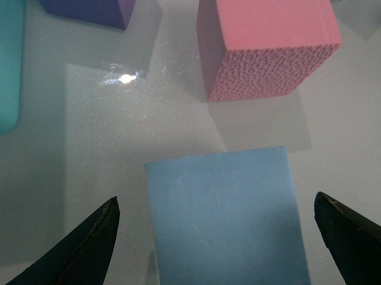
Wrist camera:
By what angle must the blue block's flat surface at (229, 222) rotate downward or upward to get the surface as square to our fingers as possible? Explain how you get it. Normal (right, down, forward): (0.07, -0.24, -0.97)
Fingers: (-0.01, -0.49, 0.87)
Result: turn it downward by 44 degrees
